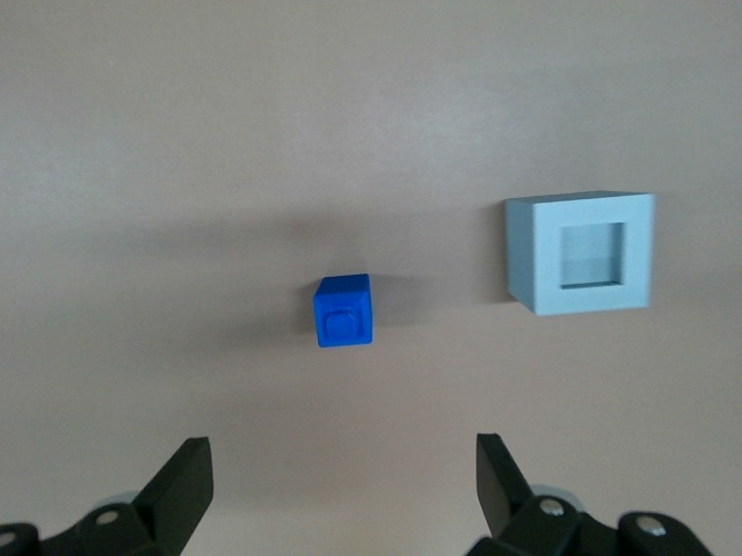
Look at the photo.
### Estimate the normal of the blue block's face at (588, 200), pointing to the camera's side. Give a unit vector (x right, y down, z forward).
[-0.01, 0.20, -0.98]

